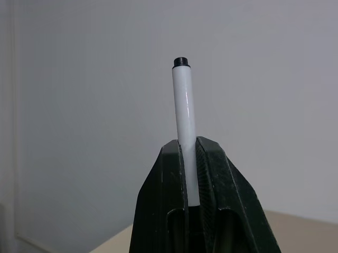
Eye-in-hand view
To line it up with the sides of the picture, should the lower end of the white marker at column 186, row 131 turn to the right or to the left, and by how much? Turn it 5 degrees left.
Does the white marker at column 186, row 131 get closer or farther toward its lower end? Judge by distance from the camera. Closer.
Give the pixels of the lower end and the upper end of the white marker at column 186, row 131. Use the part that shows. column 193, row 205 and column 180, row 57
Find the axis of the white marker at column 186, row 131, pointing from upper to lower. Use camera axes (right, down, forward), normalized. [0.06, 0.96, -0.29]
